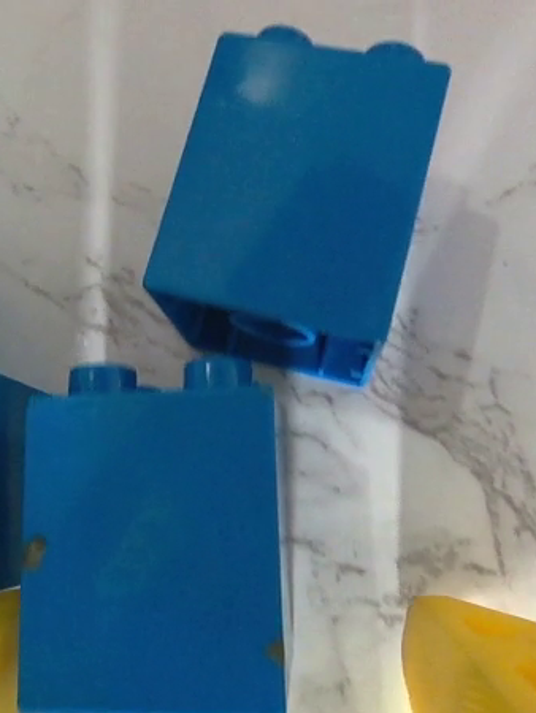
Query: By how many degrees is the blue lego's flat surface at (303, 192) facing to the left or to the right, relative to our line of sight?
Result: Left by 1°
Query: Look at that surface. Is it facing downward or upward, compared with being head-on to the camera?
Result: Up
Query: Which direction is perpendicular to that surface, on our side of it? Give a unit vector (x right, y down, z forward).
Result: x=-0.07, y=-0.24, z=-0.97
